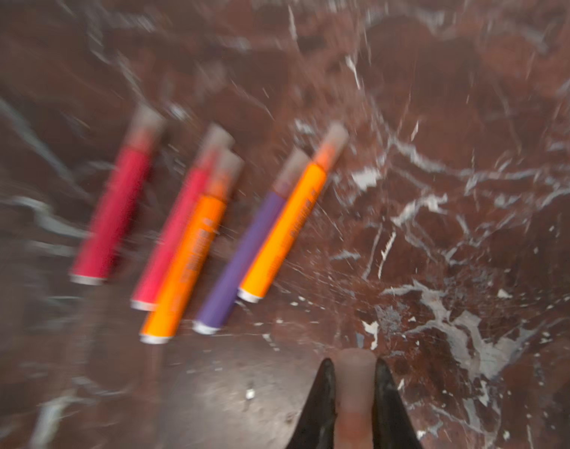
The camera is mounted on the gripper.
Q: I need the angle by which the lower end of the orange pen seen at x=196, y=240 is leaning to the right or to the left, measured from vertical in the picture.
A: 23 degrees left
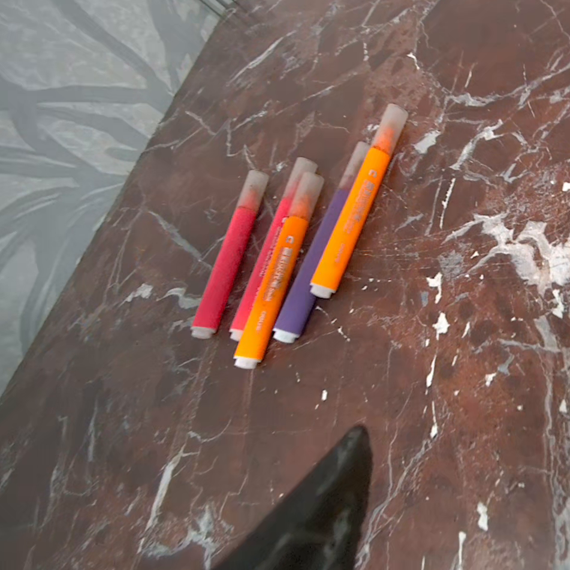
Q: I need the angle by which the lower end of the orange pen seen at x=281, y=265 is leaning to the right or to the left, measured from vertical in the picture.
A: 19 degrees left
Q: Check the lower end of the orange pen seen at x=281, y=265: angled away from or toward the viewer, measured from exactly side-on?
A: toward
